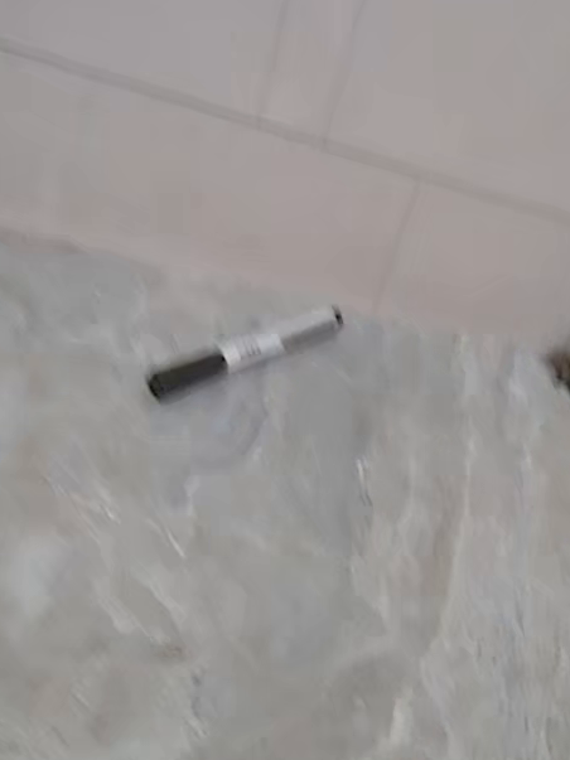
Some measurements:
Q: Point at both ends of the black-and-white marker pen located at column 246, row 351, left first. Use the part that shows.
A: column 148, row 386 and column 342, row 317
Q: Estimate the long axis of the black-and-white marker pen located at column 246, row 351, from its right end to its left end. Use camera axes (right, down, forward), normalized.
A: x=-0.63, y=0.24, z=-0.74
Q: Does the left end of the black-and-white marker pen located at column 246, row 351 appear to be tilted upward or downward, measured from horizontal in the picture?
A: downward
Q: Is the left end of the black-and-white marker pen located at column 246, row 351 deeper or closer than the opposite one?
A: closer
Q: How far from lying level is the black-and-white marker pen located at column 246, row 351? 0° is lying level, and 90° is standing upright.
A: 0°
